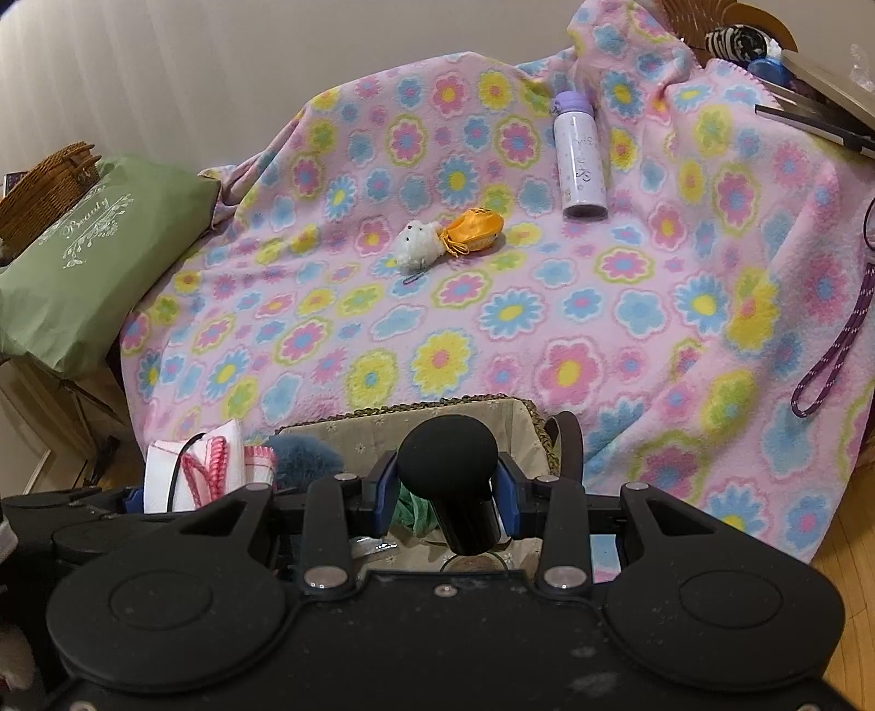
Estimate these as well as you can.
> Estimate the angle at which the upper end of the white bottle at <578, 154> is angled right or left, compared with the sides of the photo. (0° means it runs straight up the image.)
8 degrees left
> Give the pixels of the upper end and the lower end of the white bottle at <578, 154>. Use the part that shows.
<569, 91> and <585, 218>
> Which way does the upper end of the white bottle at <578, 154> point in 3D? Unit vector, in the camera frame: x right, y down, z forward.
(0.00, -1.00, 0.02)
